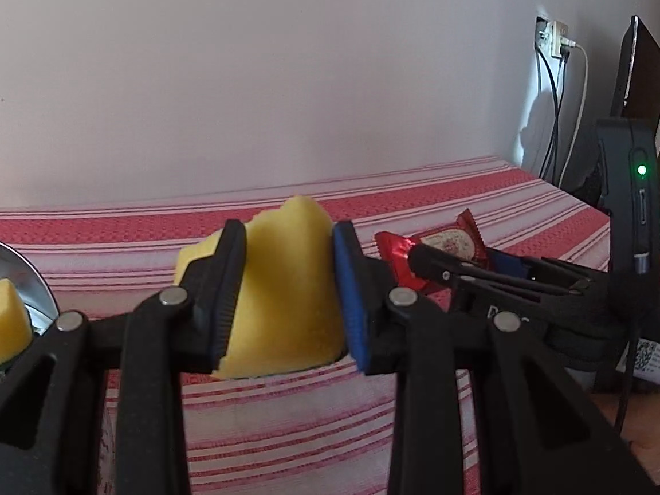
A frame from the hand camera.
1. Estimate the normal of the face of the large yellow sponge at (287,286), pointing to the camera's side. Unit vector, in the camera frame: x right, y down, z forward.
(-0.40, -0.25, -0.88)
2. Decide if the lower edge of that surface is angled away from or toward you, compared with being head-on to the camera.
toward
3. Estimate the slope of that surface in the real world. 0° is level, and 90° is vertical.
50°
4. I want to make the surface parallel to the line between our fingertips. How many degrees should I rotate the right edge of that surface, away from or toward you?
turn it away from me by 31°
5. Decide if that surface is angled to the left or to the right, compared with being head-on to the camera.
left
